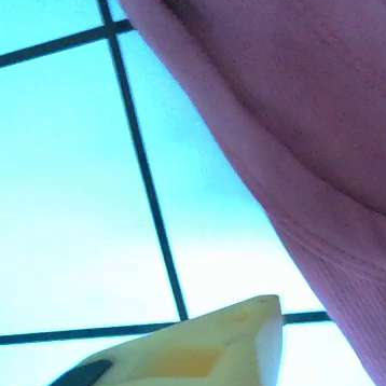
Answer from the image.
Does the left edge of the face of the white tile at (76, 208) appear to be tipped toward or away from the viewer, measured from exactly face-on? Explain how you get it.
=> Normal (right, down, forward): [-0.52, 0.23, -0.82]
Result: Away from the viewer.
